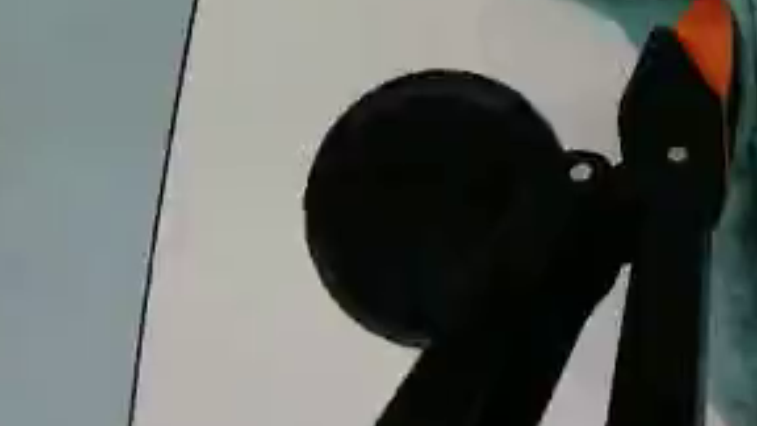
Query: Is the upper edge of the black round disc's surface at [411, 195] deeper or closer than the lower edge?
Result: Closer
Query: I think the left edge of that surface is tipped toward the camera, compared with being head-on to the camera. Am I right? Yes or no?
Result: No
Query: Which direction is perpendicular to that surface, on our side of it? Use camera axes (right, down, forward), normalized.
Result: [-0.50, 0.32, -0.80]
